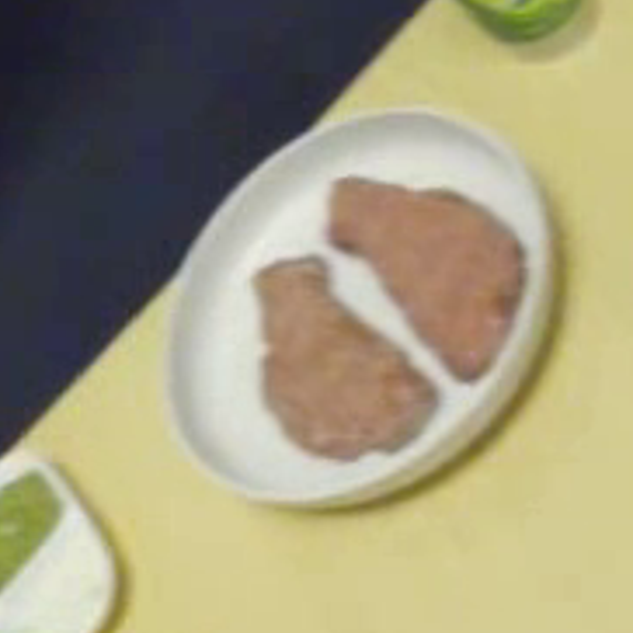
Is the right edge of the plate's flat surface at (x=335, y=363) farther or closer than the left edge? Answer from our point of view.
closer
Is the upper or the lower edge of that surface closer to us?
lower
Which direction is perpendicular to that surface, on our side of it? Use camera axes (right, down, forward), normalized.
[-0.60, -0.42, -0.68]
